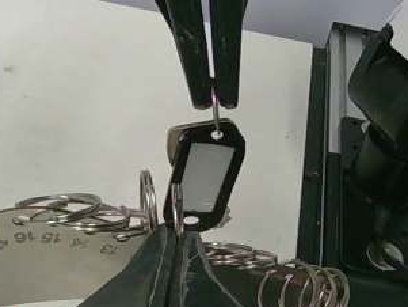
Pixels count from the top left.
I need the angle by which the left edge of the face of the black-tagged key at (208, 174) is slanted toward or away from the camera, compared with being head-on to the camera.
13 deg toward.
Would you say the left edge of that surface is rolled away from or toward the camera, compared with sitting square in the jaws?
Toward.
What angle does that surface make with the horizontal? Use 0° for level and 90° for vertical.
87 deg.
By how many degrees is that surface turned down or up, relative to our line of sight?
42 deg down.
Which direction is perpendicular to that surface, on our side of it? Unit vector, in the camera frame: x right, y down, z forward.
(0.16, 0.64, -0.75)
